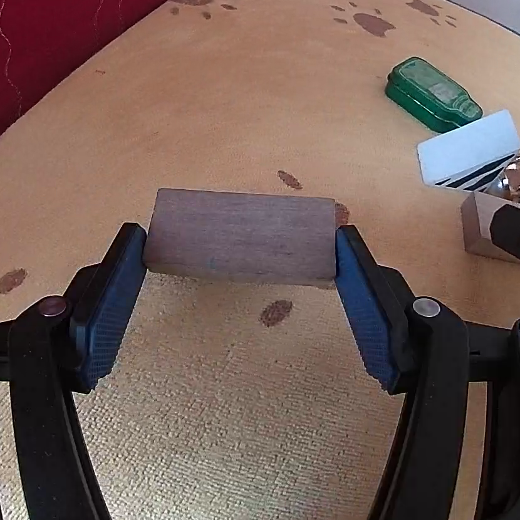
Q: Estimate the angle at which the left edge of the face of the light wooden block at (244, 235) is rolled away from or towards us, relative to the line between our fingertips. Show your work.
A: Normal (right, down, forward): [0.03, -0.28, -0.96]
Line between the fingertips: [1.00, -0.01, 0.07]
Result: away by 2 deg
